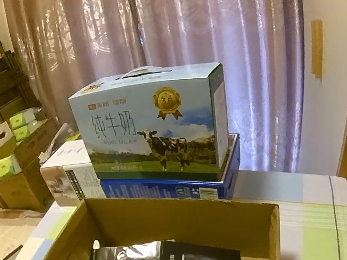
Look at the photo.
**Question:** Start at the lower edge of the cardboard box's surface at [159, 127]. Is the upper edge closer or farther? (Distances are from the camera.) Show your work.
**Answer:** Normal (right, down, forward): x=-0.31, y=0.42, z=-0.86
Result: closer

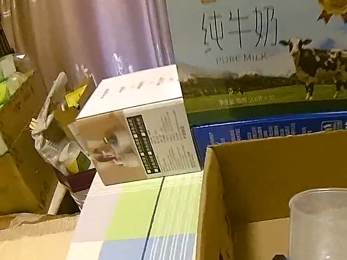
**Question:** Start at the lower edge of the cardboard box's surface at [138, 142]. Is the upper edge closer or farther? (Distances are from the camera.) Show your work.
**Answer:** Normal (right, down, forward): x=-0.14, y=0.55, z=-0.82
Result: closer

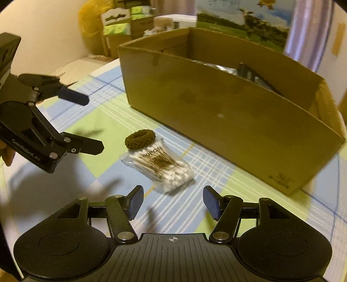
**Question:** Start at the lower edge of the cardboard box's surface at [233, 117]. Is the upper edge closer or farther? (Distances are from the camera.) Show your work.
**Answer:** Normal (right, down, forward): x=-0.61, y=0.61, z=-0.50
Result: closer

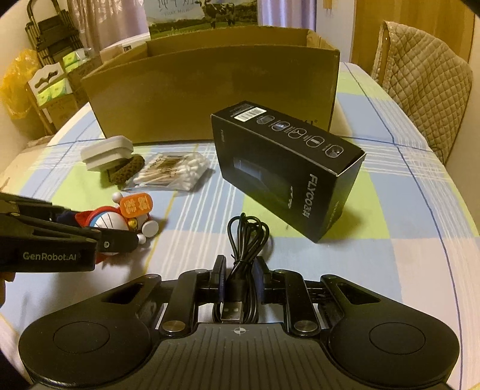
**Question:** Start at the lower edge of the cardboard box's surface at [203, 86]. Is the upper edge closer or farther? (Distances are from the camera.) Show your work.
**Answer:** Normal (right, down, forward): x=-0.12, y=0.76, z=-0.64
Result: closer

